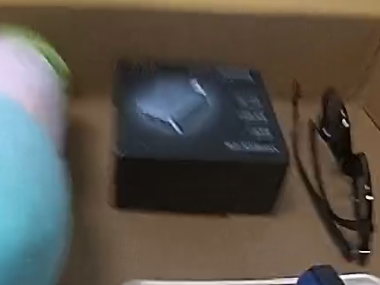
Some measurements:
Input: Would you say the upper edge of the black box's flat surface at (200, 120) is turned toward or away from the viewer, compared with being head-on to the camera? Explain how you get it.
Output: Normal (right, down, forward): (0.16, -0.75, -0.64)
Result: away from the viewer
